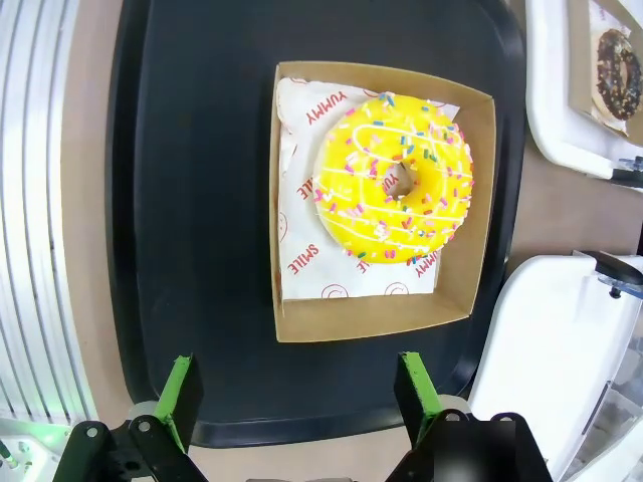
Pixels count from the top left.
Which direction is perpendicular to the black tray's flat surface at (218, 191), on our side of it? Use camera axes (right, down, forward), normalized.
x=0.25, y=0.23, z=-0.94

